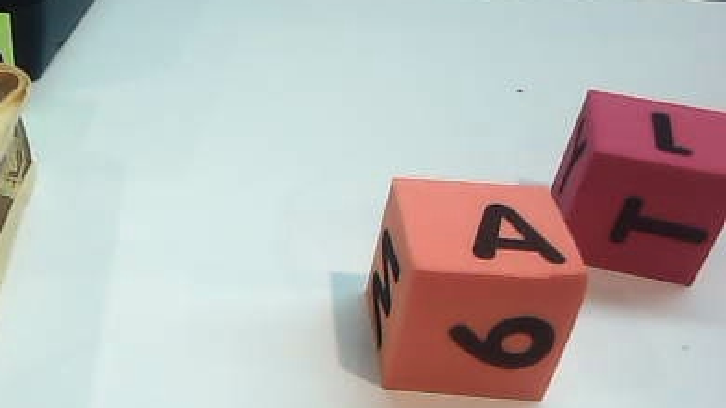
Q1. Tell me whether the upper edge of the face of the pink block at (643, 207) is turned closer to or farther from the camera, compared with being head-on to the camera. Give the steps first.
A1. Normal (right, down, forward): x=-0.16, y=0.56, z=-0.82
Result: closer

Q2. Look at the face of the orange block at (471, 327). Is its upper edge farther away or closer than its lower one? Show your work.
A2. Normal (right, down, forward): x=0.11, y=0.55, z=-0.83
Result: closer

